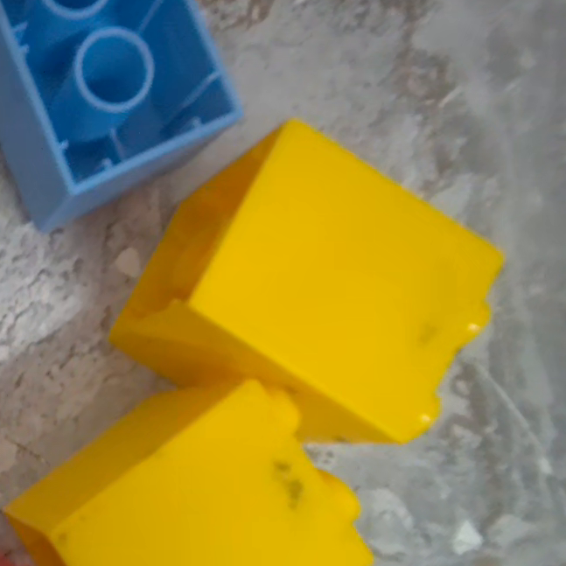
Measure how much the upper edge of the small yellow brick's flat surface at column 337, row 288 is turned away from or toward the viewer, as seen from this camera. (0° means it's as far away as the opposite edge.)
away by 14°
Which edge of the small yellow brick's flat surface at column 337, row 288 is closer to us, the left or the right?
left
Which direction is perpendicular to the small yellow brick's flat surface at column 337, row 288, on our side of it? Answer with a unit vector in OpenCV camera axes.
x=0.57, y=-0.20, z=-0.80
